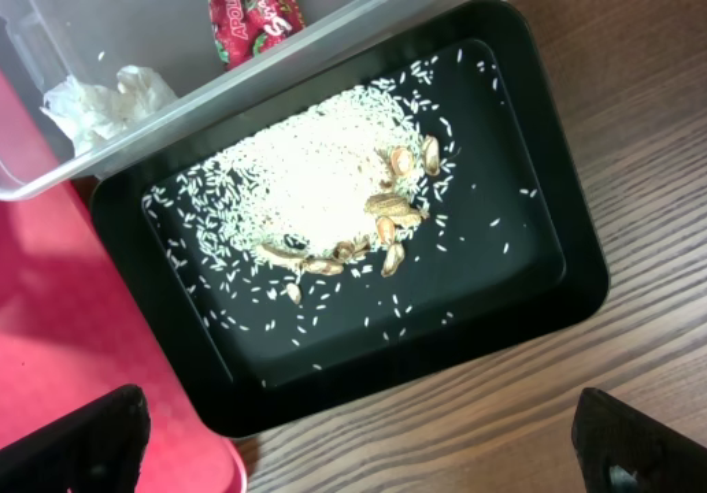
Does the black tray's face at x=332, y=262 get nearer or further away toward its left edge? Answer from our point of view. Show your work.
Normal (right, down, forward): (-0.09, 0.23, -0.97)
Result: Further away.
